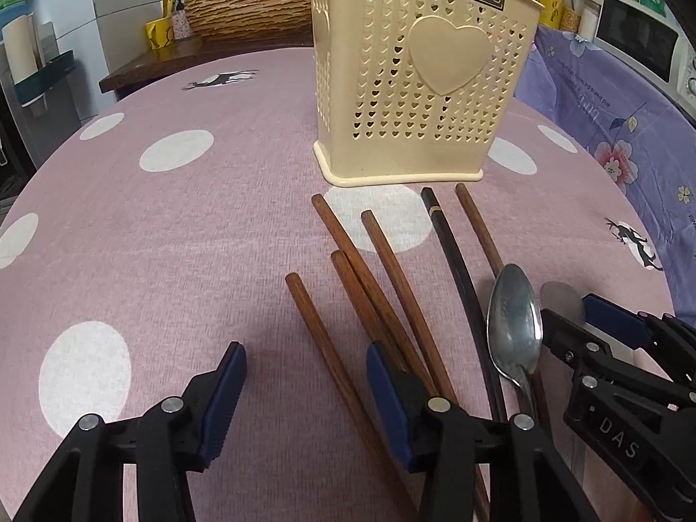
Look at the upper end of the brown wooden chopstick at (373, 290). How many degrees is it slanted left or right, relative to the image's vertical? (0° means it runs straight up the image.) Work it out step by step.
Ends: upper (314, 195); lower (428, 388)
Result: 30 deg left
